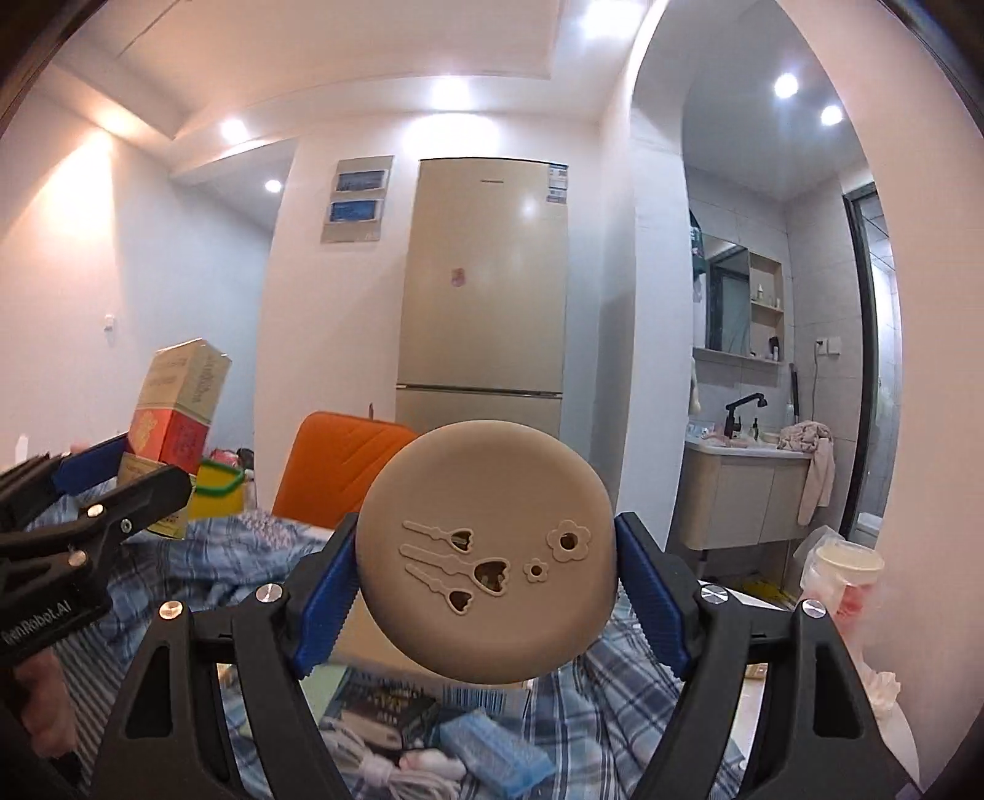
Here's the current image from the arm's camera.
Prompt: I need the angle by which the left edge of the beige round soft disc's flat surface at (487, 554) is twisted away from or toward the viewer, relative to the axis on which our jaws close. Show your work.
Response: Normal (right, down, forward): [0.06, -0.45, -0.89]
Line between the fingertips: [1.00, 0.00, 0.00]
Result: 3 degrees toward the viewer.

